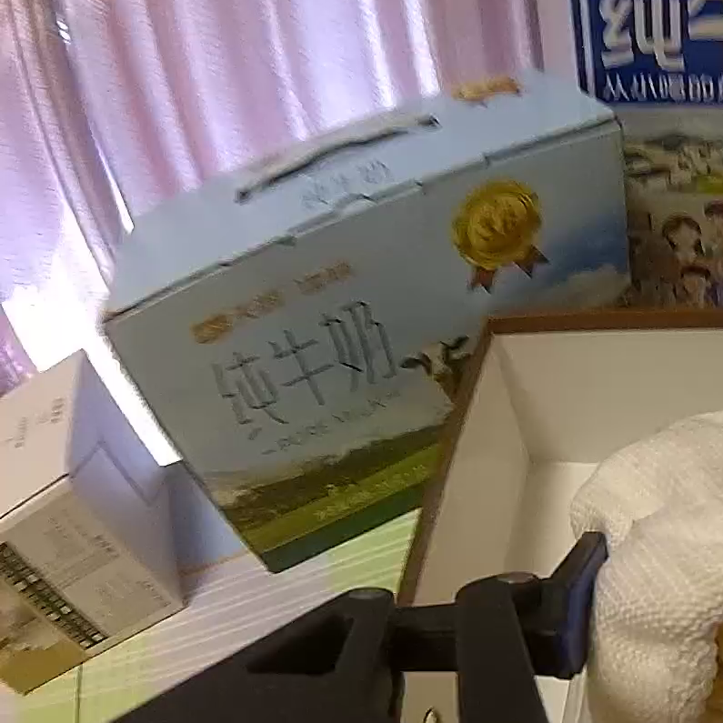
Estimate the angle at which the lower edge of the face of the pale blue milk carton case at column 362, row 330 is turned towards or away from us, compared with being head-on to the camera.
32 degrees away
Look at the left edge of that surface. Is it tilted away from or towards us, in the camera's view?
towards
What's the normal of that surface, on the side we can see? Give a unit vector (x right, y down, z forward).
(0.19, 0.55, -0.81)
